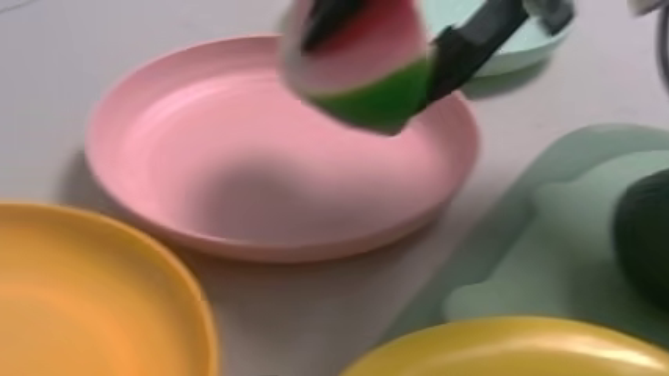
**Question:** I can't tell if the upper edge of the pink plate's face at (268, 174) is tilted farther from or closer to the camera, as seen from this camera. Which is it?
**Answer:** farther

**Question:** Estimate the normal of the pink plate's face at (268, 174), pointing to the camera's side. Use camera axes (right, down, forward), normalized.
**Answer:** (-0.02, -0.78, -0.62)

